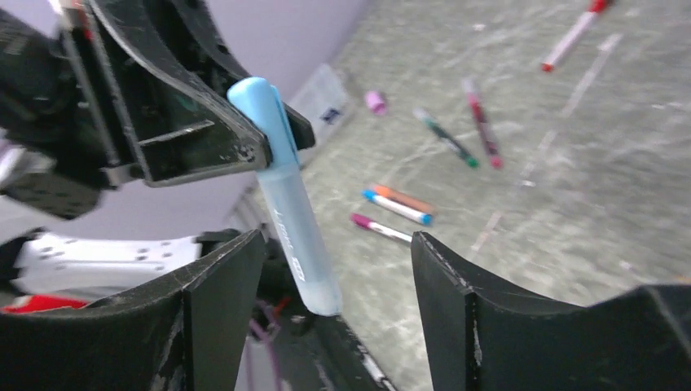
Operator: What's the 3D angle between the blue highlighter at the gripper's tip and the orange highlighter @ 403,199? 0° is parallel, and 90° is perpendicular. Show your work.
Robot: Ends: lower 325,319; upper 256,75
Axis, upper to lower (right, down, forward): (0.23, 0.95, 0.22)
Other ends: right 434,211; left 373,187
Other axis, left to right: (0.58, 0.27, -0.77)
Result: 77 degrees
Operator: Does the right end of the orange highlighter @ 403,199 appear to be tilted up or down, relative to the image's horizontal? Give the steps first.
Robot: Ends: right 434,211; left 373,187
Result: down
